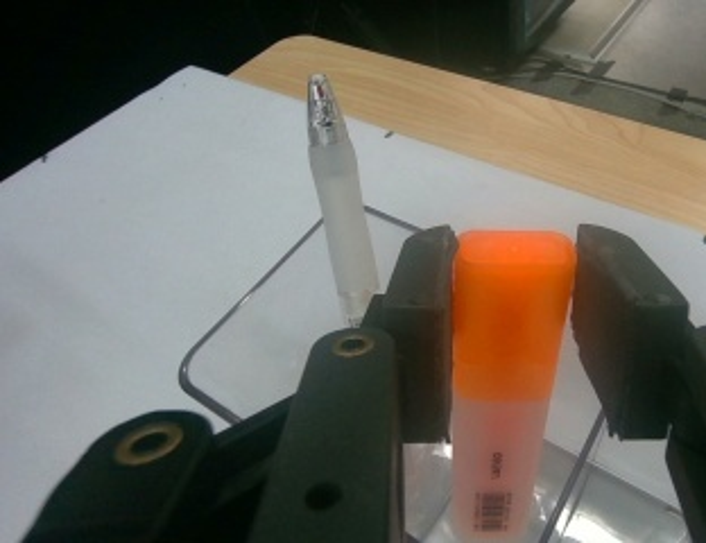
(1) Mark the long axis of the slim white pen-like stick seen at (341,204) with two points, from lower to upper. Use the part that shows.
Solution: (366,323) and (314,75)
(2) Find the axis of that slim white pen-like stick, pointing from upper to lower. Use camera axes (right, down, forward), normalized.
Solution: (0.19, 0.92, 0.33)
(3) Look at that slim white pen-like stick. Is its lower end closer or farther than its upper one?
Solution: Farther.
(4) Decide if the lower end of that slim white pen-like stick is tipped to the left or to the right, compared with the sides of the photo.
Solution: Right.
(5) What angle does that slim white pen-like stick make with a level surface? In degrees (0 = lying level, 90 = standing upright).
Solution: 58 degrees.
